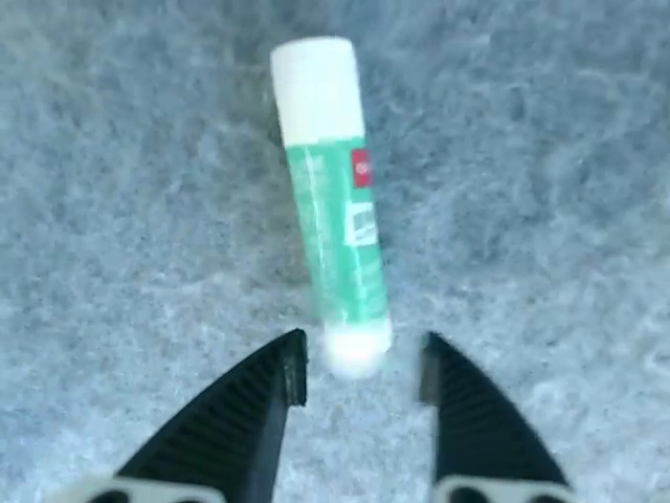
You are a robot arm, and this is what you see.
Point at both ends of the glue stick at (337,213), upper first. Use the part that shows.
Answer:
(307,38) and (364,377)
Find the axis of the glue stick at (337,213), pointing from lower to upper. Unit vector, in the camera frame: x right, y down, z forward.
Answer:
(-0.16, -0.92, -0.37)
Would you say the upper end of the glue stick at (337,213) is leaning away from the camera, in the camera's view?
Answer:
no
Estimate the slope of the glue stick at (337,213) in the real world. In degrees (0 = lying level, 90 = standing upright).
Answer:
1°
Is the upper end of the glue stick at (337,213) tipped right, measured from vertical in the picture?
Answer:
no
